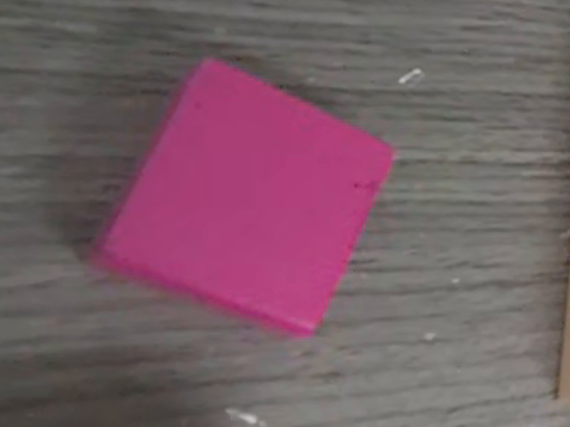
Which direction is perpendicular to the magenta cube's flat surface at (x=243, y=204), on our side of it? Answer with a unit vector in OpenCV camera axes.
(0.23, -0.08, -0.97)
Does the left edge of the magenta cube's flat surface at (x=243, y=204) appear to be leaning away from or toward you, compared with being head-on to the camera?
Toward
